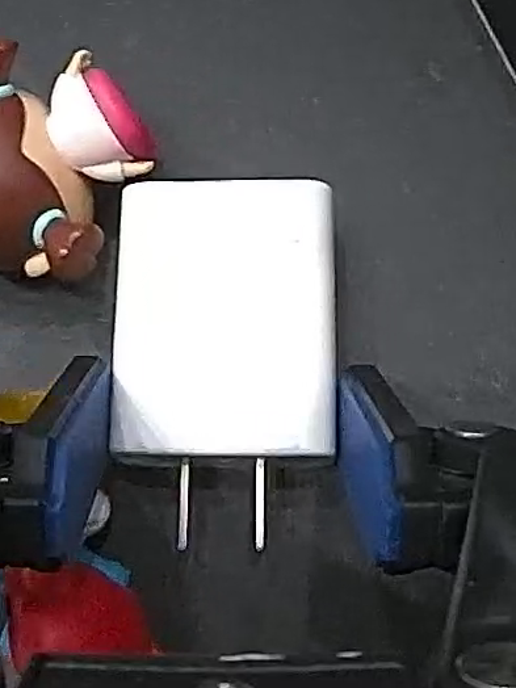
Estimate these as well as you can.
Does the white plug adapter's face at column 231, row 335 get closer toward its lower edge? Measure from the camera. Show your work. Normal (right, down, forward): (-0.05, -0.29, -0.96)
Result: yes
